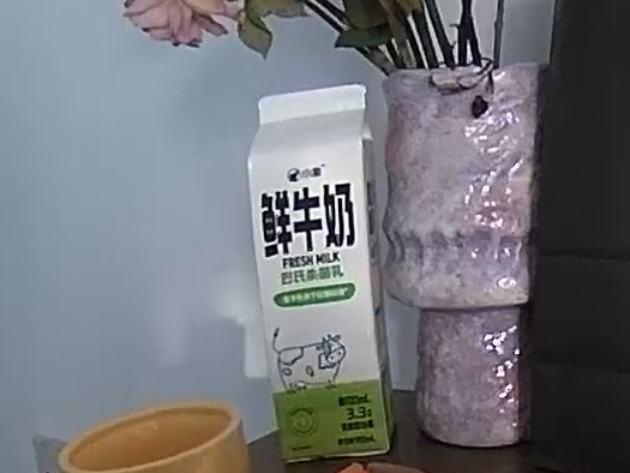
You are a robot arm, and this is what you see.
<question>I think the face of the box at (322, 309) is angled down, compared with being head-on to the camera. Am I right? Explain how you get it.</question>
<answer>Normal (right, down, forward): (-0.15, 0.10, -0.98)
Result: Yep</answer>
